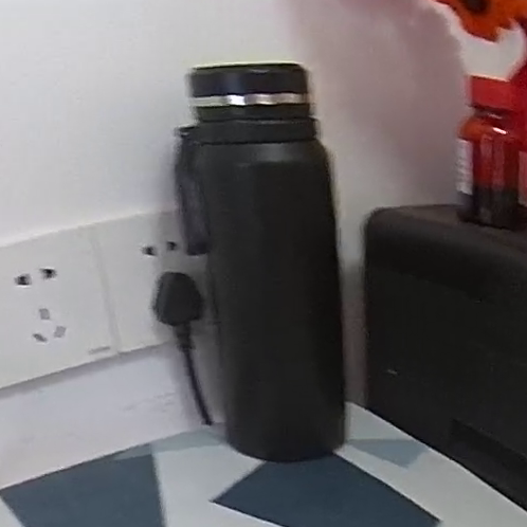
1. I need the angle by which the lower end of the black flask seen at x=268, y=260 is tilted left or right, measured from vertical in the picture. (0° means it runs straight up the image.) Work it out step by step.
Ends: lower x=286, y=461; upper x=236, y=64
Result: Right by 7°.
